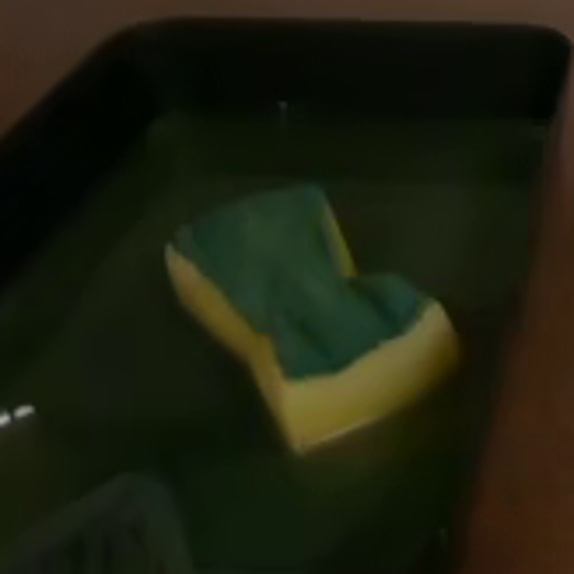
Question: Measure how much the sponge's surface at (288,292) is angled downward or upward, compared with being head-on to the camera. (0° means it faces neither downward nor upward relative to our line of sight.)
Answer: 49° up

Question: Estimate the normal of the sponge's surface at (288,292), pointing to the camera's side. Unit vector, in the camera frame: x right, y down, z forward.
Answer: [-0.17, -0.75, -0.64]

